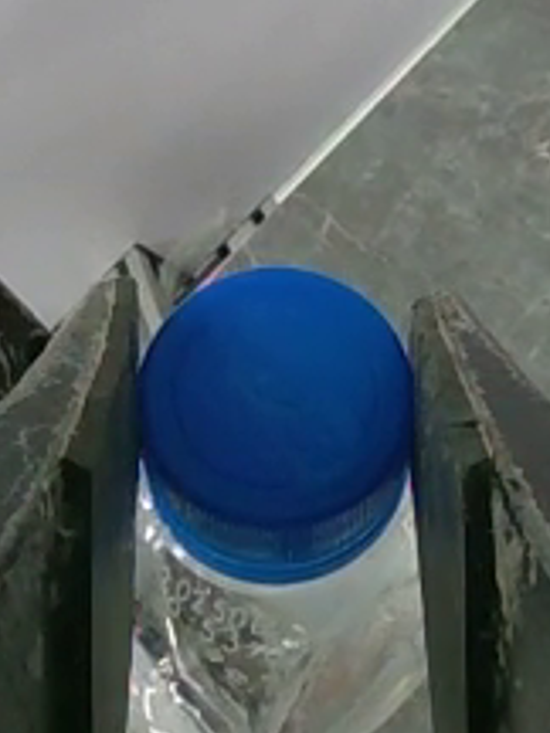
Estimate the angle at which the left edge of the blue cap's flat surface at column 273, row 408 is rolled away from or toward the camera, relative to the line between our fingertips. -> 1° toward the camera
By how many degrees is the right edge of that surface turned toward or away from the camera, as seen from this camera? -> 0°
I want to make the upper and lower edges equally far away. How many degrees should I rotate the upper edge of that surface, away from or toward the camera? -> turn it 18° toward the camera
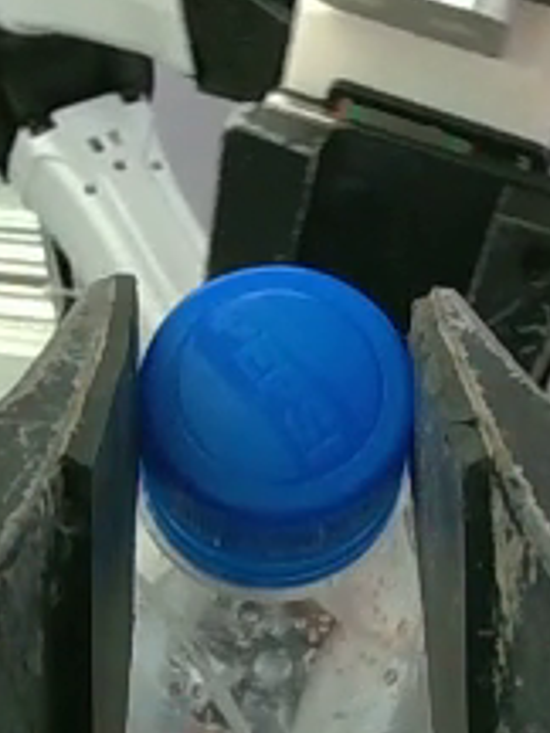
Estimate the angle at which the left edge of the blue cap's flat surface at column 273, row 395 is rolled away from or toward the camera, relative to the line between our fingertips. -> 3° toward the camera
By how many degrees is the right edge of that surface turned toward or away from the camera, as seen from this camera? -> 2° away from the camera
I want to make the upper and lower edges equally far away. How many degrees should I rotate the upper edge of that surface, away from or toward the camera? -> turn it 13° toward the camera
